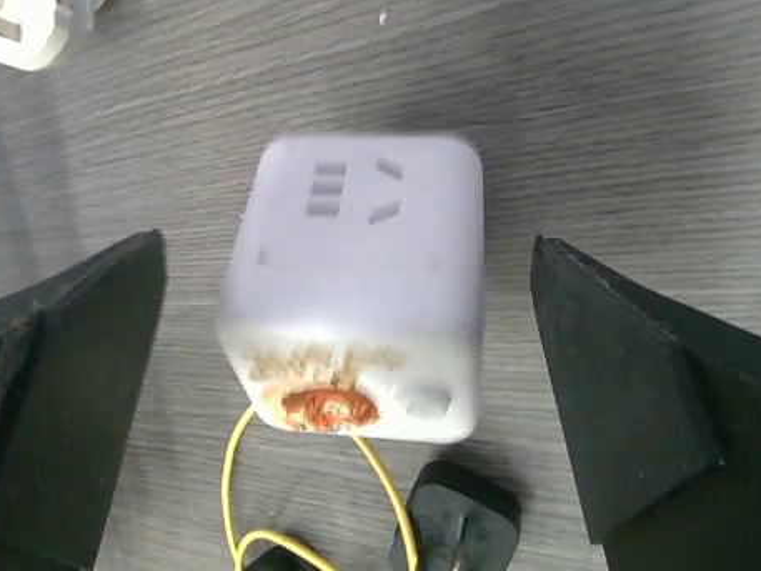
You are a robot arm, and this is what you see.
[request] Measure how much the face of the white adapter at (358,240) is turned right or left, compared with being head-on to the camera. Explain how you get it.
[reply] Normal (right, down, forward): (-0.08, -0.52, -0.85)
Result: Left by 8 degrees.
